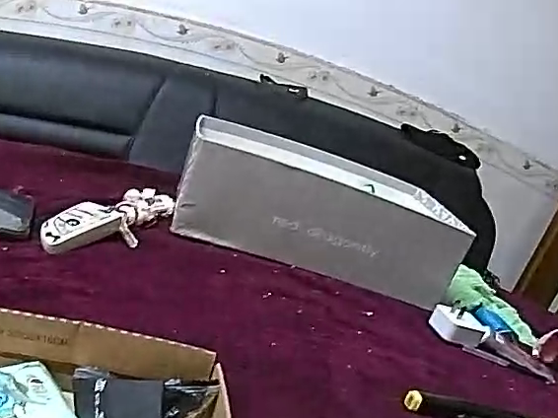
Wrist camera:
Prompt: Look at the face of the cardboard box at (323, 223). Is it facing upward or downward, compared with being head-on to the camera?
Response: Downward

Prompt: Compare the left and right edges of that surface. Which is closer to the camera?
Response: The left edge

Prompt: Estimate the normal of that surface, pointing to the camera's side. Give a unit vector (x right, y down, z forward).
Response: x=0.10, y=0.30, z=-0.95

